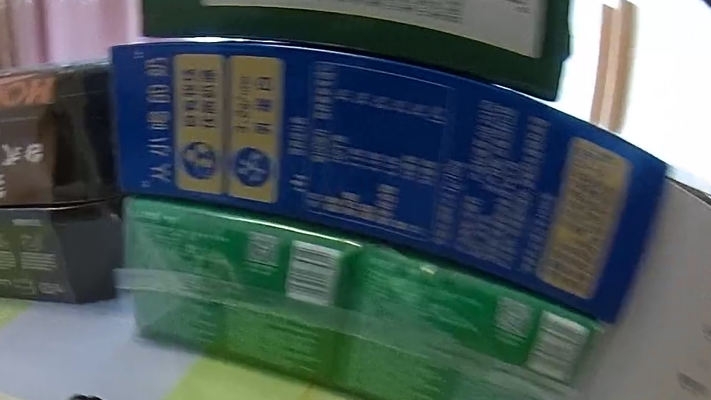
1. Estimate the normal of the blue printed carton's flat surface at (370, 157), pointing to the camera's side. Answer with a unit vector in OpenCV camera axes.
x=-0.18, y=0.23, z=-0.96
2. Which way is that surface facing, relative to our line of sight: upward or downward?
Downward
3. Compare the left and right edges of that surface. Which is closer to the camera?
The right edge
